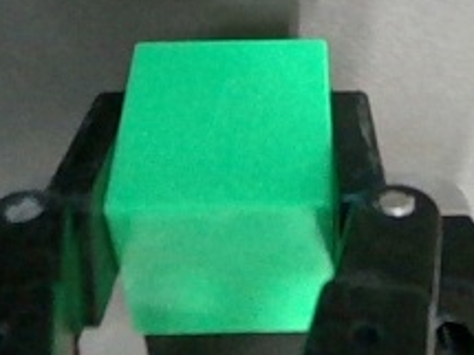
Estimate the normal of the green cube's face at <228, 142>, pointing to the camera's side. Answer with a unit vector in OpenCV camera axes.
x=-0.02, y=-0.64, z=-0.77
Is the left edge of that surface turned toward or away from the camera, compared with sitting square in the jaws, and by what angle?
Toward the camera by 2 degrees.
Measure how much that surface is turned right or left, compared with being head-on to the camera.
Left by 2 degrees.
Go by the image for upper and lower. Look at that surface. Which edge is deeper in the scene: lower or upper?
The upper edge.
